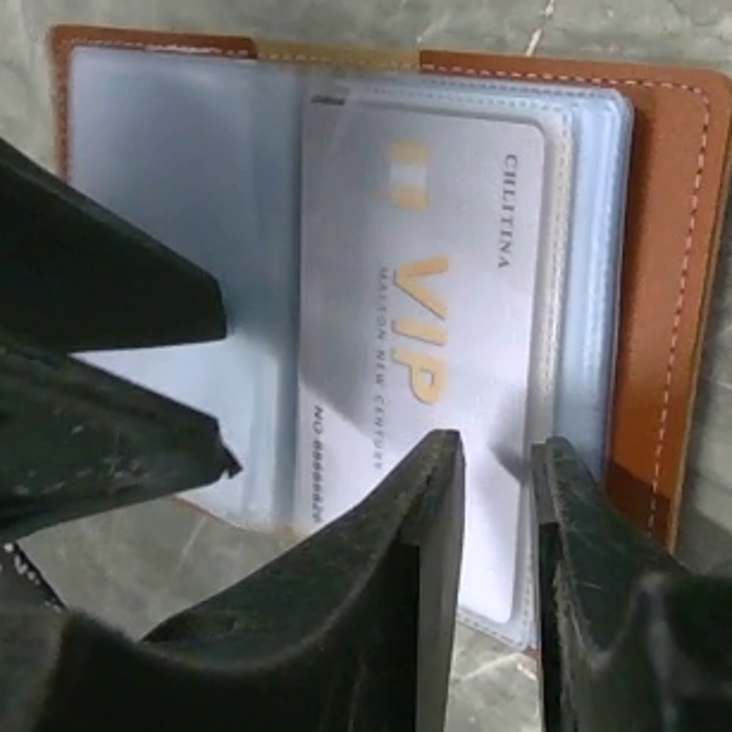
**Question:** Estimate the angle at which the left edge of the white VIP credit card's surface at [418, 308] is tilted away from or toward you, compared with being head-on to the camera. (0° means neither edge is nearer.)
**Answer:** away by 43 degrees

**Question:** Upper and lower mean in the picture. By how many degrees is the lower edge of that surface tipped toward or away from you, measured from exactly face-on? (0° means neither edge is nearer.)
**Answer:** away by 12 degrees

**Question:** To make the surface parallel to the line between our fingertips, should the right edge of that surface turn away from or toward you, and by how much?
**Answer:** turn it away from me by 35 degrees

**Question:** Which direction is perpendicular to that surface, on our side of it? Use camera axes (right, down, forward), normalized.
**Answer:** [-0.71, 0.20, -0.68]

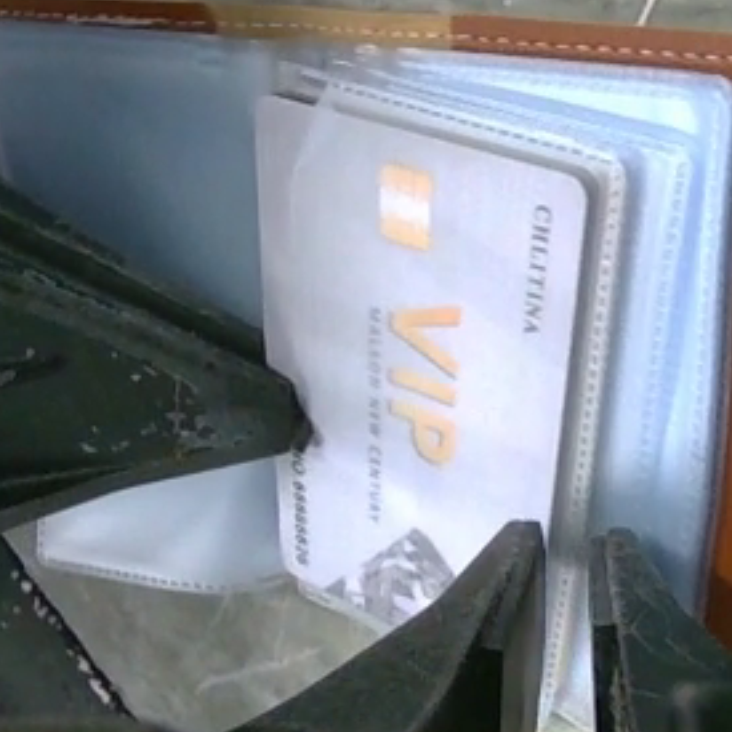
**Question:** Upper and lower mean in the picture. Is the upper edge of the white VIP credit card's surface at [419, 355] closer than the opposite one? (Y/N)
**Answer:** Y

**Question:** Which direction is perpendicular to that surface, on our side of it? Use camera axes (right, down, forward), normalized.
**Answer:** [-0.67, 0.32, -0.67]

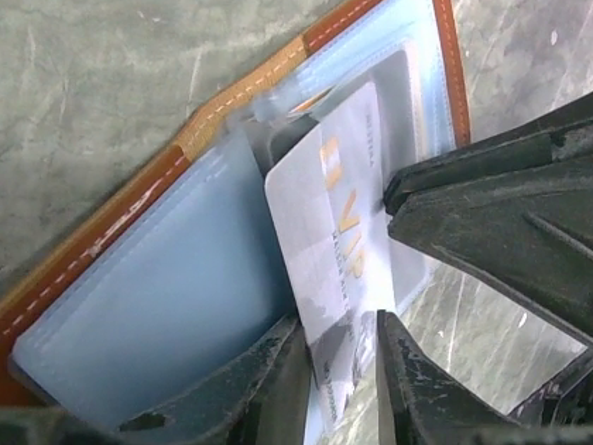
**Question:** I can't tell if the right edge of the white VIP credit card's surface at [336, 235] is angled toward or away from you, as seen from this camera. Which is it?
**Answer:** away

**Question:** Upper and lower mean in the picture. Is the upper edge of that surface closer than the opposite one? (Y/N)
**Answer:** Y

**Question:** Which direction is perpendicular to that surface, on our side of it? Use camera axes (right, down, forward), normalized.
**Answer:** [0.76, 0.13, -0.64]

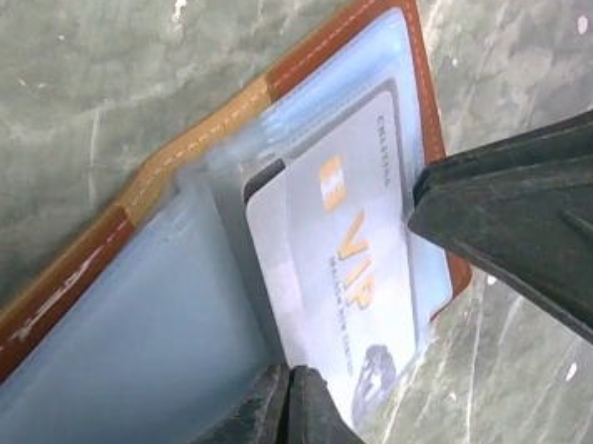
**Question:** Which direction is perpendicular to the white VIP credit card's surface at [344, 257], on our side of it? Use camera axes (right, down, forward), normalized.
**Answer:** [0.73, 0.16, -0.67]

